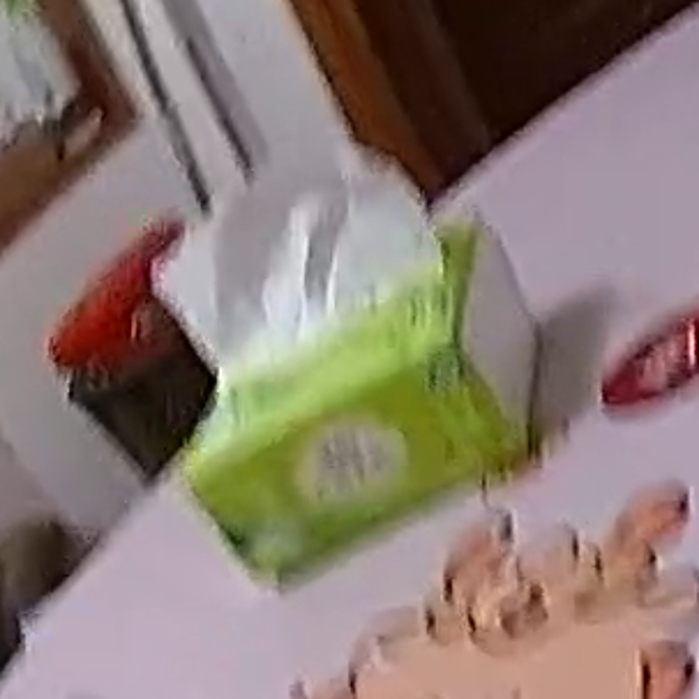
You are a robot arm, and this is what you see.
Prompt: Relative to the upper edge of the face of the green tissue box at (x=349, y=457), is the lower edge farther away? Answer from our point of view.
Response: Yes.

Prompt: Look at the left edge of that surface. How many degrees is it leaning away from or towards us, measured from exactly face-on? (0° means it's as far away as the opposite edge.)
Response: Away from us by 9 degrees.

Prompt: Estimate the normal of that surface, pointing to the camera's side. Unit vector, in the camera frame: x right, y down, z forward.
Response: [-0.15, 0.52, -0.84]

